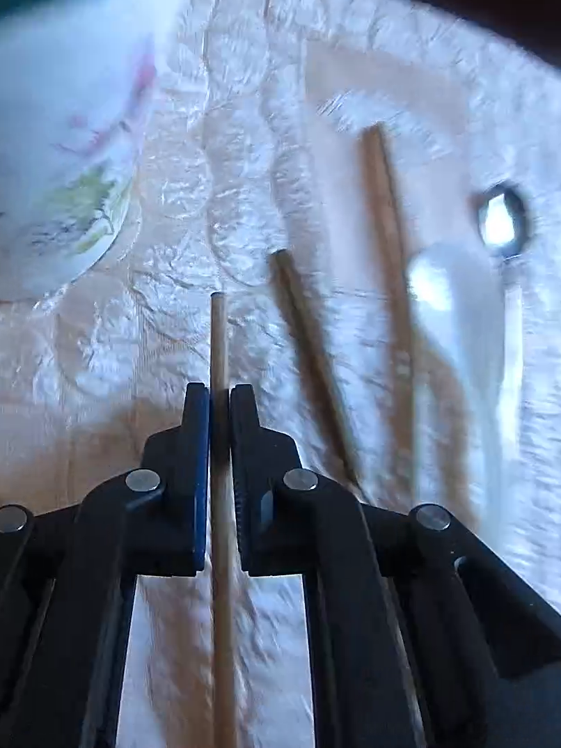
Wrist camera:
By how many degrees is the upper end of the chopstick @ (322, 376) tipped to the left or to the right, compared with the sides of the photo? Left by 19°
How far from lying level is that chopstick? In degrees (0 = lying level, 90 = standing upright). 1°
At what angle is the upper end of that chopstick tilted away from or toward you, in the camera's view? Away by 5°
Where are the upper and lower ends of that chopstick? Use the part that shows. (277, 250) and (362, 503)
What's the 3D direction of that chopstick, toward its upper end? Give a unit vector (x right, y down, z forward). x=-0.31, y=-0.94, z=0.12
